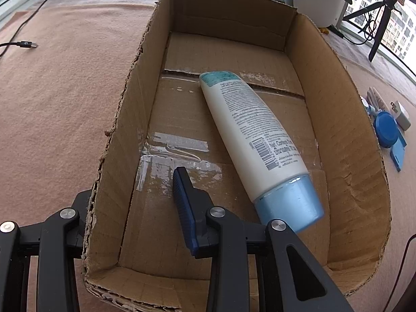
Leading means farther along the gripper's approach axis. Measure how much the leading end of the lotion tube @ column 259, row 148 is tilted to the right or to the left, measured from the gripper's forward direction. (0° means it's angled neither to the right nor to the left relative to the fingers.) 12° left
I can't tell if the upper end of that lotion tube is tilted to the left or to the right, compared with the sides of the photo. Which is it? left
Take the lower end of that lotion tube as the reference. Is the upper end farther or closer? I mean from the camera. farther
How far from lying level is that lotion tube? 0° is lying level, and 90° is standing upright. 7°
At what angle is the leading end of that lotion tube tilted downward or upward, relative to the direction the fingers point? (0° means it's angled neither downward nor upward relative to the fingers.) 32° up
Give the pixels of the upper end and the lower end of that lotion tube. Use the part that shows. column 208, row 69 and column 299, row 232
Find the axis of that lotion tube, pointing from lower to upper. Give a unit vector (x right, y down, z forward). x=-0.36, y=-0.82, z=0.45
